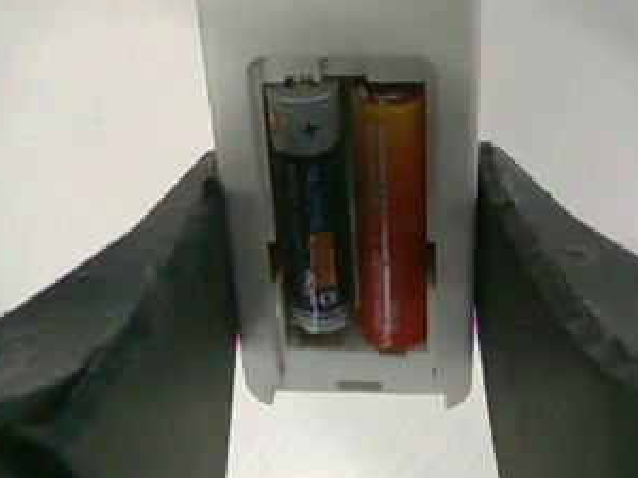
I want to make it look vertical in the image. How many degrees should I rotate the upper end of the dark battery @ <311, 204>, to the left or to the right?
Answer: Turn it 4 degrees right
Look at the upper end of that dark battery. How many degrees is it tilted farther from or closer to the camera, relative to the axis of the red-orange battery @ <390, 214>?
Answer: 0 degrees
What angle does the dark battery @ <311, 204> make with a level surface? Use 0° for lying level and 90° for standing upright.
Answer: 25 degrees
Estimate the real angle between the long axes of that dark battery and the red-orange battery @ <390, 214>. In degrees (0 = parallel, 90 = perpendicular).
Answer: 1 degree
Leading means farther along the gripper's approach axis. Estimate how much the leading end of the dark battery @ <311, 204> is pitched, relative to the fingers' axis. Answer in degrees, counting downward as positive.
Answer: -67
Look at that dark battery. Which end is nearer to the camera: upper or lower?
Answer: Upper
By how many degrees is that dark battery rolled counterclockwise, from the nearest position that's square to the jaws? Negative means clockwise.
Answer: 2
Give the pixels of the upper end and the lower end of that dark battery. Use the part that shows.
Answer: <302, 80> and <321, 332>
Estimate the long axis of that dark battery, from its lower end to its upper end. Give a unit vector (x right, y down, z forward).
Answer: [-0.06, -0.78, -0.62]
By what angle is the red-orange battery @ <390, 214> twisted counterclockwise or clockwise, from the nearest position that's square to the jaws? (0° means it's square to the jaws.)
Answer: 3 degrees CCW
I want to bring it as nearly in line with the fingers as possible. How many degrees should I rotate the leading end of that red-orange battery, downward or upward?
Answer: Turn it 66 degrees down
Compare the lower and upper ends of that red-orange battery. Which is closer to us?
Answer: Upper
